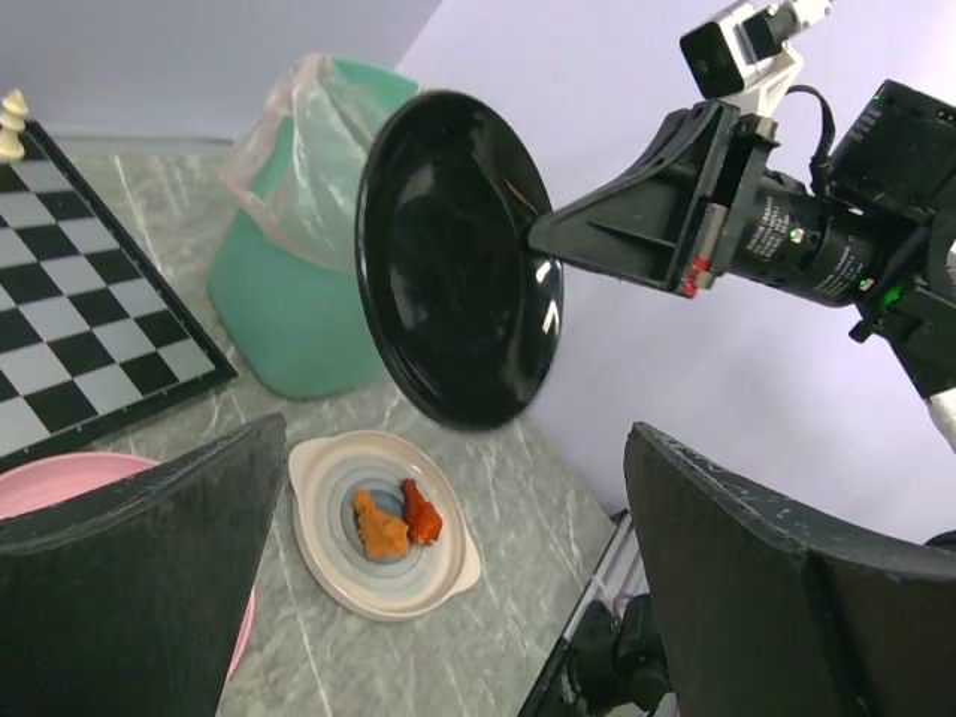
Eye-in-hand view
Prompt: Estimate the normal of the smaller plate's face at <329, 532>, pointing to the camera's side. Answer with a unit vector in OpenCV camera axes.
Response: [0.62, -0.54, -0.56]

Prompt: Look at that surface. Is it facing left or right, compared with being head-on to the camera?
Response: right

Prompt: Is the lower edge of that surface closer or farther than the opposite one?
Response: closer

